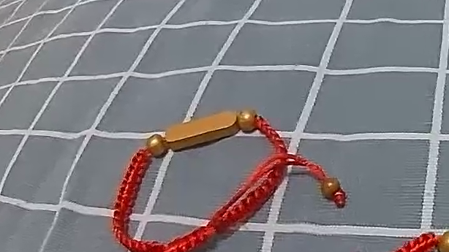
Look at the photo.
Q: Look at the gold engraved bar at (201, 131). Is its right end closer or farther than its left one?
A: Closer
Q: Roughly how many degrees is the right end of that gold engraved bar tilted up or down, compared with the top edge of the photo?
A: 15° up
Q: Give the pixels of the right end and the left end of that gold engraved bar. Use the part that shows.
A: (238, 121) and (165, 141)
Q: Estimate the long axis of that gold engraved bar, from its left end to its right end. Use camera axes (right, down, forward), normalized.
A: (0.95, -0.23, -0.20)
